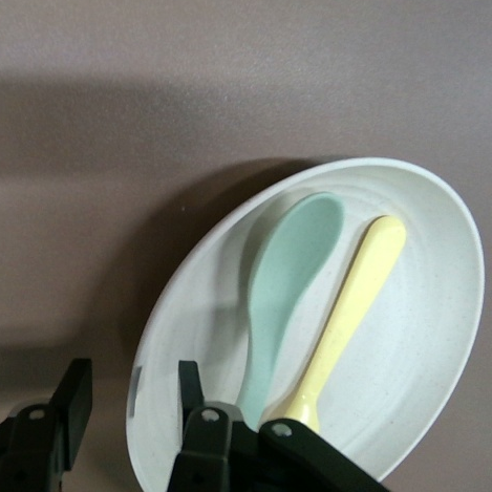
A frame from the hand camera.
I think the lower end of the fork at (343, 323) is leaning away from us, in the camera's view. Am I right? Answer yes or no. Yes
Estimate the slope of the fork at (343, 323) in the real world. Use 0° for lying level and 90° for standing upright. 1°
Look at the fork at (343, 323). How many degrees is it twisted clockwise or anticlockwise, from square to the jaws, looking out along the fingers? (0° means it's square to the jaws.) 24° clockwise
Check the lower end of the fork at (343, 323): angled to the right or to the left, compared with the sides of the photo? To the left
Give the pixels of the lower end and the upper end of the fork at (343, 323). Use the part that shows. (289, 425) and (398, 218)
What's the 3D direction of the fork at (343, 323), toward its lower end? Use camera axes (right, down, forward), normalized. x=-0.42, y=0.91, z=0.07
